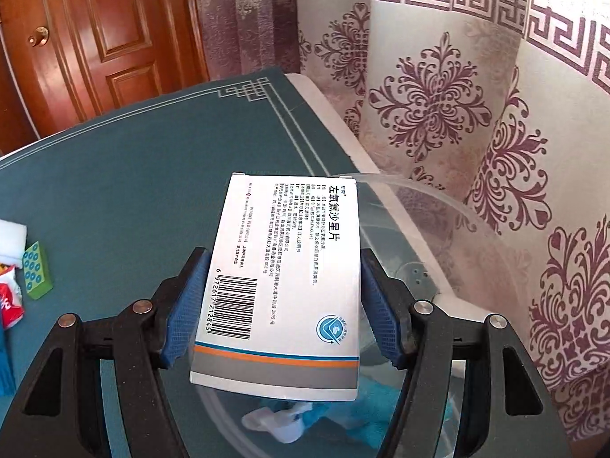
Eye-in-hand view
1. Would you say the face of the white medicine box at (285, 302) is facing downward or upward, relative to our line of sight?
Up
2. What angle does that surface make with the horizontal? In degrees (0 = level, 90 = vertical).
8 degrees
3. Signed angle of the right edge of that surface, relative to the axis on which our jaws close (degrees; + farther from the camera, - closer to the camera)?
-4
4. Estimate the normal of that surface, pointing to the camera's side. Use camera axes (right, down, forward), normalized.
[0.01, -0.45, -0.89]
